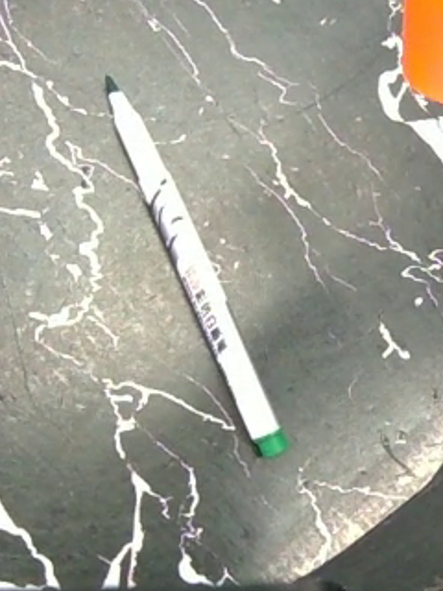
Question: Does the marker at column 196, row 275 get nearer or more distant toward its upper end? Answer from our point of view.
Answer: more distant

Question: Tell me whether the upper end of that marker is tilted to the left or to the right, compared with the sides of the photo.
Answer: left

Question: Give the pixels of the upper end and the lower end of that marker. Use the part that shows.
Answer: column 108, row 76 and column 277, row 455

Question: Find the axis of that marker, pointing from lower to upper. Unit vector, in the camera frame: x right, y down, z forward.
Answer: (-0.37, -0.91, 0.16)

